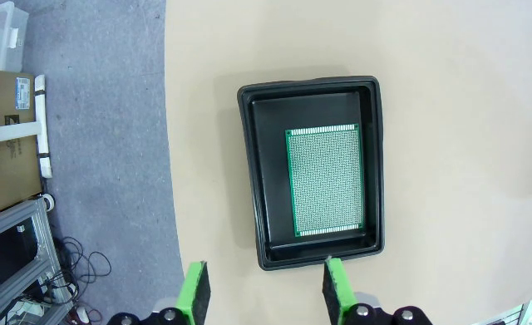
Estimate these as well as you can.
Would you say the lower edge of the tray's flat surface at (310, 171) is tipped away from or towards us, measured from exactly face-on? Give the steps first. Normal (right, down, forward): x=0.03, y=0.18, z=-0.98
Result: away
